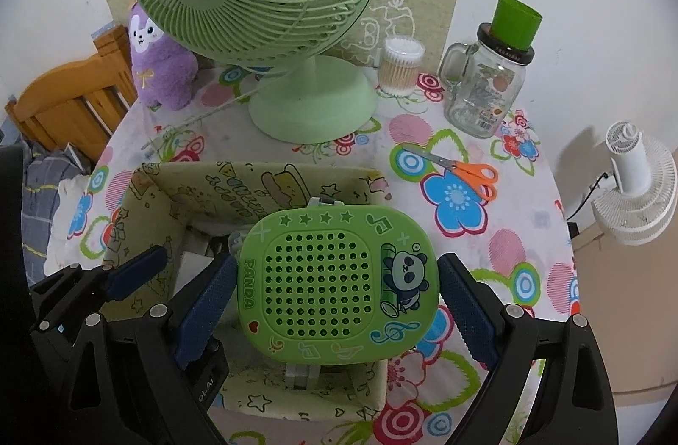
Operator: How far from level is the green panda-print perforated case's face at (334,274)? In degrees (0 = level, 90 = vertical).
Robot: 6°
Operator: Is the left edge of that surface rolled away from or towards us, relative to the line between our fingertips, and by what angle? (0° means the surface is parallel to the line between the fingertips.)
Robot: 3° away from us
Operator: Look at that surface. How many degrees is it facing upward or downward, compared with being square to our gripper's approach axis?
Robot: 41° upward
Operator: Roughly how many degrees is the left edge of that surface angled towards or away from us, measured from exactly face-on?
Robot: 3° away from us
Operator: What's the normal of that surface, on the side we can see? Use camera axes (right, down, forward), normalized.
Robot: x=-0.04, y=-0.30, z=-0.95
